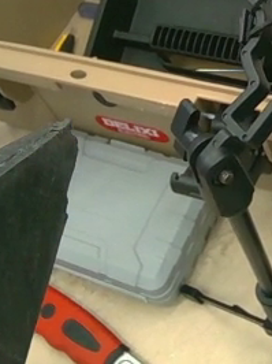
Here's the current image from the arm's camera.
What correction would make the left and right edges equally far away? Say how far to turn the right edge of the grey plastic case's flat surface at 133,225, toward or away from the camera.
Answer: turn it away from the camera by 18 deg
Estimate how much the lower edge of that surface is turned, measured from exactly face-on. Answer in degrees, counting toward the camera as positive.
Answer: 20
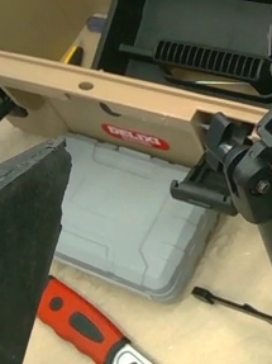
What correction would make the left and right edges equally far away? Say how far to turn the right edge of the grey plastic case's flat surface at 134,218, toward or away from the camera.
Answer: turn it away from the camera by 21 deg
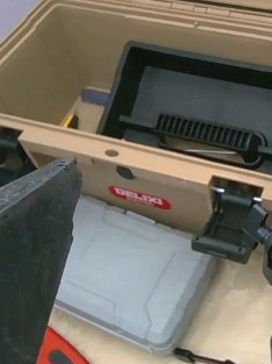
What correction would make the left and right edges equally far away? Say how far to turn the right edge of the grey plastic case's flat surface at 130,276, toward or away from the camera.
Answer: turn it away from the camera by 14 deg
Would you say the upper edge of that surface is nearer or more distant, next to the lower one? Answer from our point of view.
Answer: more distant
